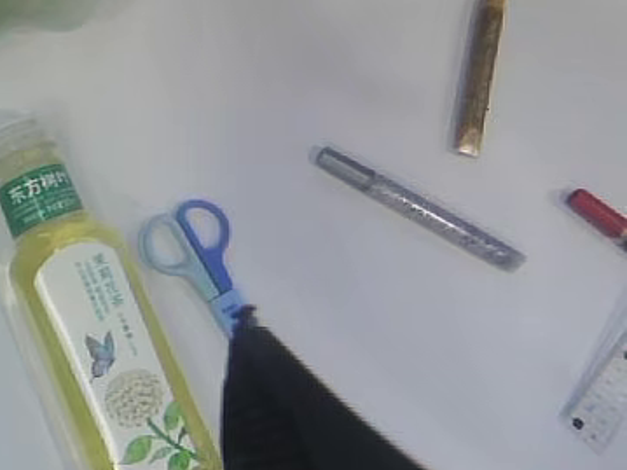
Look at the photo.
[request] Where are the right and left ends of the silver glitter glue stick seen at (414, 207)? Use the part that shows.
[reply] (520, 266) and (318, 153)
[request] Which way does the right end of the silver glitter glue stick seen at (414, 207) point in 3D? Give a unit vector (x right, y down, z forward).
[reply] [0.84, 0.49, 0.24]
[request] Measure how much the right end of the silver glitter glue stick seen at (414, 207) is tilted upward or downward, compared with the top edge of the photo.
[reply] Down by 29 deg.
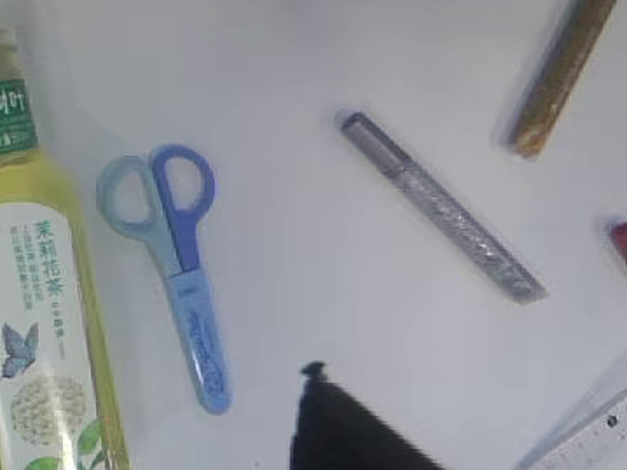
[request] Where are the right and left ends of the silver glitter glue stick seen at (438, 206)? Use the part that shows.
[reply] (535, 302) and (349, 117)
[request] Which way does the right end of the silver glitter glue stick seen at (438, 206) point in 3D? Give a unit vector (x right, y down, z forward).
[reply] [0.65, 0.64, 0.40]
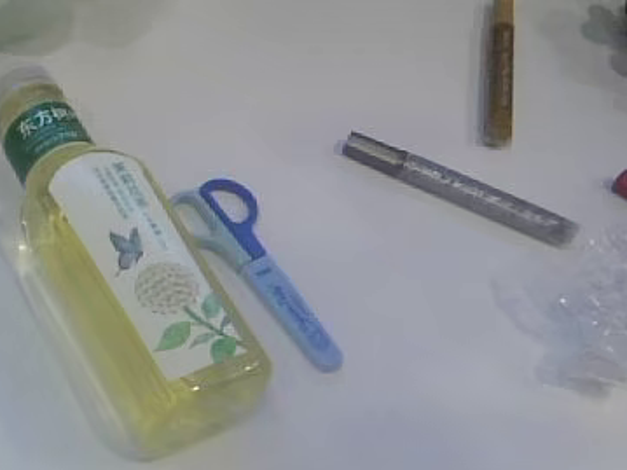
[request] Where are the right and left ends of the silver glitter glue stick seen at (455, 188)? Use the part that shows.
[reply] (573, 237) and (345, 142)
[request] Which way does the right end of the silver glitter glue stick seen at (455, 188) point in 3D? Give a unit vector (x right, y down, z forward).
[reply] [0.90, 0.43, 0.03]
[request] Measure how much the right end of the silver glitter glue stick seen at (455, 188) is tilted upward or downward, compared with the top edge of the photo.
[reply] Down by 23 deg.
